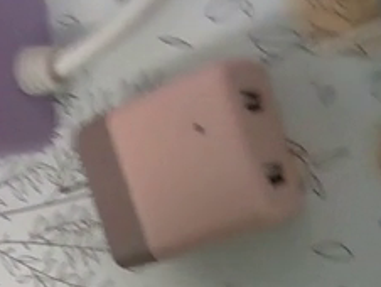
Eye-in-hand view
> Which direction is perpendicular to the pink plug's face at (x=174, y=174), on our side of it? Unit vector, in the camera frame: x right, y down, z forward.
[-0.41, 0.08, -0.91]
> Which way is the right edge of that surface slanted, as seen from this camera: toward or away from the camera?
toward the camera
